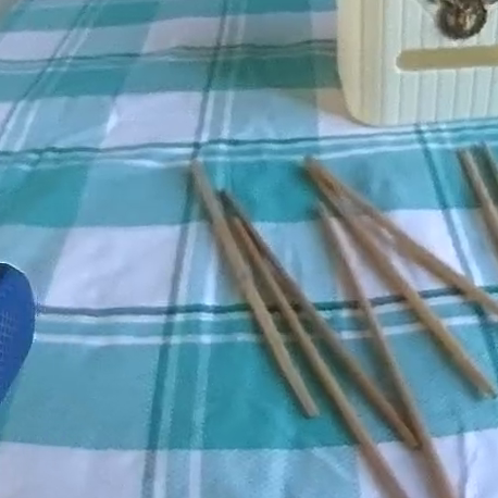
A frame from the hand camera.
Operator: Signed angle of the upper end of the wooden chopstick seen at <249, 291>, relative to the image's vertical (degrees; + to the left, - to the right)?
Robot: 25
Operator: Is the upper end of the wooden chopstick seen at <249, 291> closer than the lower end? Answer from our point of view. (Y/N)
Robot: N
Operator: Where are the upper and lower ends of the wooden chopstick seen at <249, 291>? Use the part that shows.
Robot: <191, 161> and <311, 417>
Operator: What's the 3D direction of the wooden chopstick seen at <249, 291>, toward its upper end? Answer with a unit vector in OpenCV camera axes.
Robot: [-0.30, -0.63, 0.72]
